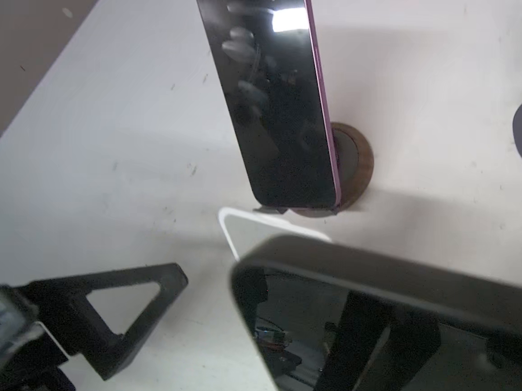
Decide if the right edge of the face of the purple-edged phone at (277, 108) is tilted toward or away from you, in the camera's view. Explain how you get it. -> Normal (right, down, forward): [-0.54, 0.32, -0.78]
Result: toward
